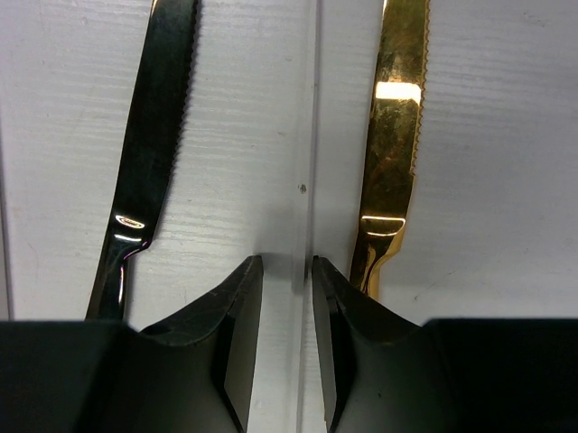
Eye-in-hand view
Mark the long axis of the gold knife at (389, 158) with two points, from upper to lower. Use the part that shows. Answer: (411, 0) and (369, 297)
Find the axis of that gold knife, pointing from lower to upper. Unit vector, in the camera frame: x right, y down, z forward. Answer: [0.04, -0.93, -0.36]
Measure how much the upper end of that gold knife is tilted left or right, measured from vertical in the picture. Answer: Right by 8 degrees.
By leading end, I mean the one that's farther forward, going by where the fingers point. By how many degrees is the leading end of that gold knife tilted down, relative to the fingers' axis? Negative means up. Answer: -62
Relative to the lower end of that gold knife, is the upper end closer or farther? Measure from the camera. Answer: Closer.
